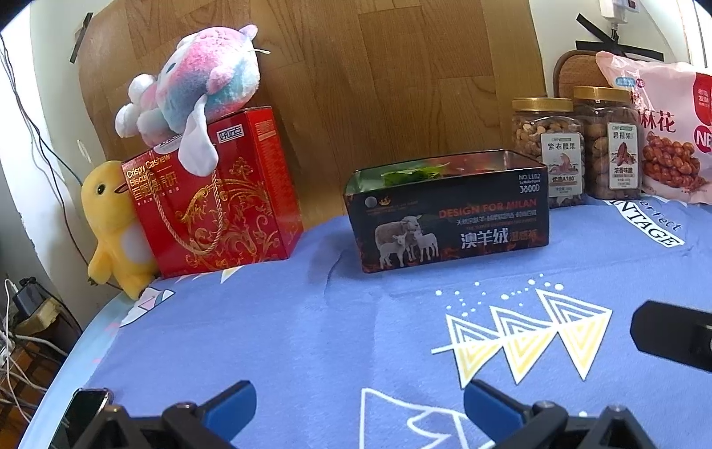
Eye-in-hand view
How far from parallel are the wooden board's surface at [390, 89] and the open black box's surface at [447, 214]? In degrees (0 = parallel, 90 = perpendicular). 5 degrees
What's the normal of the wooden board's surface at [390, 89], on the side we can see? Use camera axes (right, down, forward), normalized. [-0.04, 0.41, -0.91]
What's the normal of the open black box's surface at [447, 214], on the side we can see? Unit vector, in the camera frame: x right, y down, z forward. [-0.07, 0.34, -0.94]
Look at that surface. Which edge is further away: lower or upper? lower
